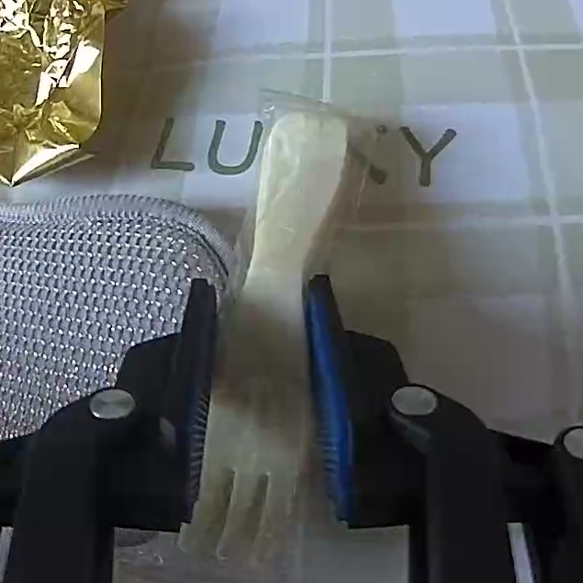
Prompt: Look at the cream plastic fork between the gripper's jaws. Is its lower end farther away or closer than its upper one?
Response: closer

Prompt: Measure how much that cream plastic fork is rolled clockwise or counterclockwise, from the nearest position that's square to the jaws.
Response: 12 deg CW

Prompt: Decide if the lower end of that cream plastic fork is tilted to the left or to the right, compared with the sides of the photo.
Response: left

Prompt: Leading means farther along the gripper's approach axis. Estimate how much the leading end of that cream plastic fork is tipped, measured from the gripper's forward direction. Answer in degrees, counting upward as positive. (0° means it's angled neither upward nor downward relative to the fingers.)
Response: 46

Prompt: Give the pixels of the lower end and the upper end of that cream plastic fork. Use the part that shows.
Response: <234, 559> and <301, 108>

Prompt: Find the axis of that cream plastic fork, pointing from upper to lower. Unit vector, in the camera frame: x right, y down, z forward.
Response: [-0.12, 0.95, -0.28]

